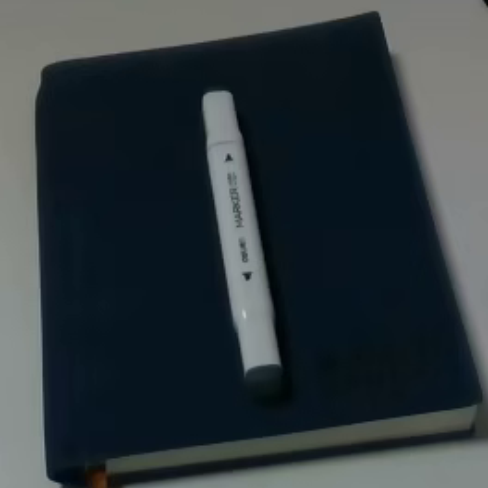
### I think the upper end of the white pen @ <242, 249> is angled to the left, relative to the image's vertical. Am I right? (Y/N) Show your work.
Ends: upper <216, 91>; lower <267, 399>
Result: Y

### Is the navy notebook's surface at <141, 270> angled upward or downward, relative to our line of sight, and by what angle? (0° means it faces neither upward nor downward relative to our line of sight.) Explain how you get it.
Normal (right, down, forward): (-0.06, -0.67, -0.74)
Result: 41 degrees upward.

